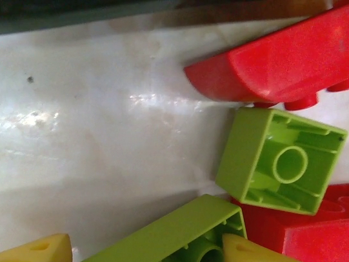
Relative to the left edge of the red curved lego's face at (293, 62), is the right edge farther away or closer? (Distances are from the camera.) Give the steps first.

Normal (right, down, forward): (0.31, 0.15, -0.94)
Result: farther away

